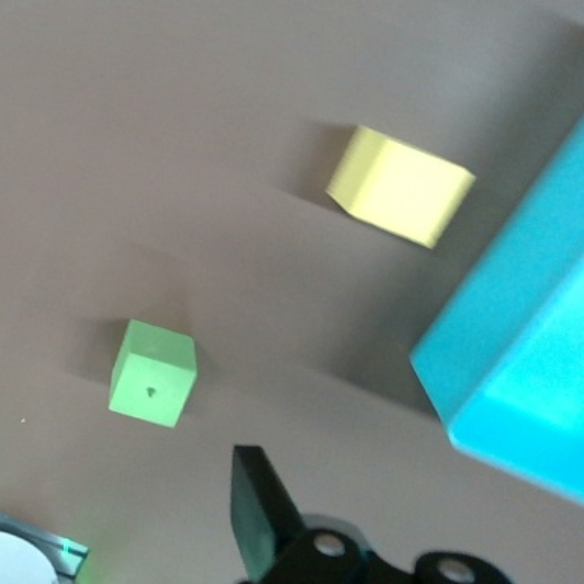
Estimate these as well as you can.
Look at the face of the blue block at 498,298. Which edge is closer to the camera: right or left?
right
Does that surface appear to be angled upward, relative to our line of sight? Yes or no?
yes
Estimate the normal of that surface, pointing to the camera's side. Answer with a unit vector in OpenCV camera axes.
(-0.85, -0.40, -0.33)
